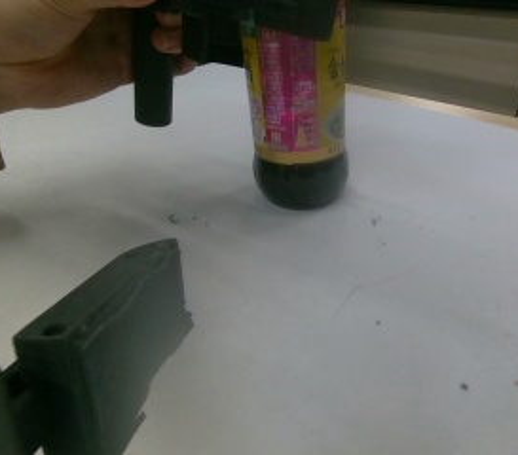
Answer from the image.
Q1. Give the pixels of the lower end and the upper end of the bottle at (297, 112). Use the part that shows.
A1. (306, 209) and (287, 2)

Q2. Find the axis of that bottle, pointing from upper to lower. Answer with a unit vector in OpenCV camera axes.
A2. [0.14, 0.84, 0.53]

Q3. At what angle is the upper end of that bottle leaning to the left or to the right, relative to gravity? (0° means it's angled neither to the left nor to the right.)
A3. 3° to the left

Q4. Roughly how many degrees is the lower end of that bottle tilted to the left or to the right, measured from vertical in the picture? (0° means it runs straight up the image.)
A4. 5° to the right

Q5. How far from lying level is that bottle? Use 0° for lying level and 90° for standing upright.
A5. 87°

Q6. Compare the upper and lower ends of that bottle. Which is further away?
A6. The lower end

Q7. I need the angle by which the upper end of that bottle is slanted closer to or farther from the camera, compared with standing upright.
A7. 0°

